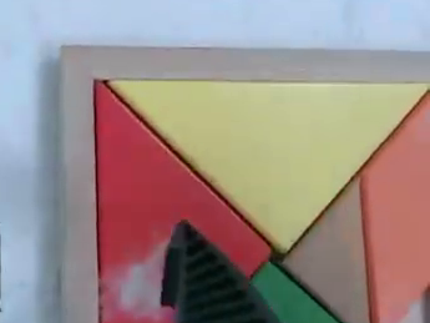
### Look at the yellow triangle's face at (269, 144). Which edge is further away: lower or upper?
upper

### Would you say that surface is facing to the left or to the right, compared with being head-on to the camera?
right

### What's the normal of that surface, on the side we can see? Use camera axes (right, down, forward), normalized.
[0.37, -0.12, -0.92]

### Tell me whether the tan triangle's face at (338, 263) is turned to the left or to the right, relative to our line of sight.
right

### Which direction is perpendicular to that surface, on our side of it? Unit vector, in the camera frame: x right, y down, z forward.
[0.38, -0.09, -0.92]

